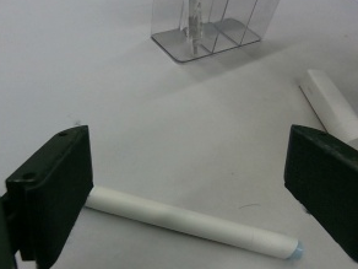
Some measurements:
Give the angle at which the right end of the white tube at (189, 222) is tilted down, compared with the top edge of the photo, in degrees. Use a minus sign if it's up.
15

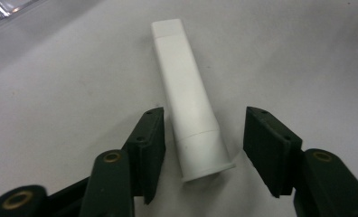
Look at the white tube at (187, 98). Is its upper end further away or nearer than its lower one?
further away

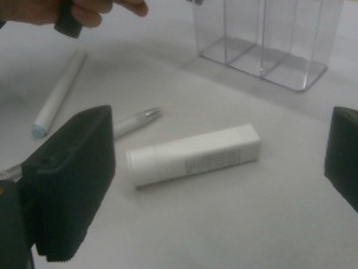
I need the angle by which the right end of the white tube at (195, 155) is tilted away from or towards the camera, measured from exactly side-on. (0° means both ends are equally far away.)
away from the camera by 10 deg

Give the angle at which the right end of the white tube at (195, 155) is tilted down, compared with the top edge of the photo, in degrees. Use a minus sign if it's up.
-12

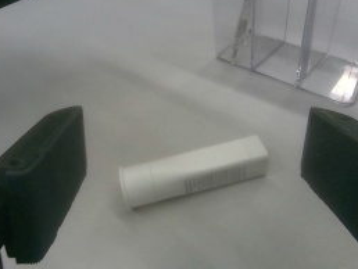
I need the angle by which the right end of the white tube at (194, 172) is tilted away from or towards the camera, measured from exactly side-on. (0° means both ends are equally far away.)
away from the camera by 9 deg

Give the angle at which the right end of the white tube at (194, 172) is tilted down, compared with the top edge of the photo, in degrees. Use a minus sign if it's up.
-16

